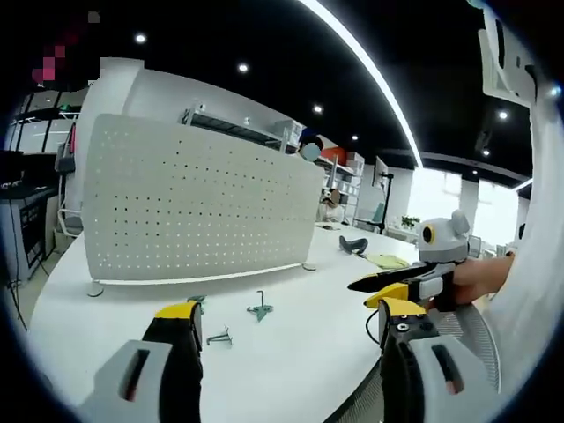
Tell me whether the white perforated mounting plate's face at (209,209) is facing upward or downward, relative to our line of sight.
down

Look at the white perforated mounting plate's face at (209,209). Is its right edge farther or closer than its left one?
farther

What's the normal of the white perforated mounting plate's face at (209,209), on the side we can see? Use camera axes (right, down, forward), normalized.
x=0.64, y=0.20, z=-0.74

